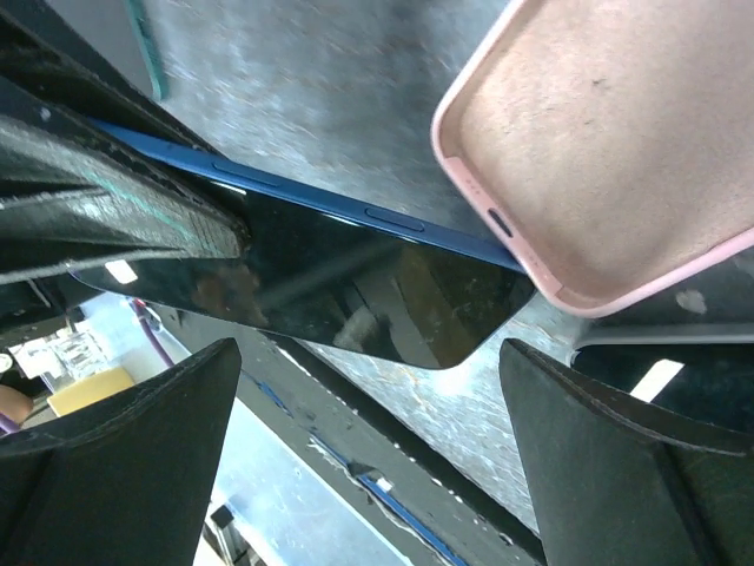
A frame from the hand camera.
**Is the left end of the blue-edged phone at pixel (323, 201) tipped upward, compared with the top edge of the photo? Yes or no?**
yes

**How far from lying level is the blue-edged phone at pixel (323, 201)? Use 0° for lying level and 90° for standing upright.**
38 degrees

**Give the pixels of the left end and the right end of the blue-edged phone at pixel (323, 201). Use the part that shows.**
(91, 130) and (525, 264)

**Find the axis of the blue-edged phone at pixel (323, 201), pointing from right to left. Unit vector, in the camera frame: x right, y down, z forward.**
[-0.94, -0.26, -0.21]

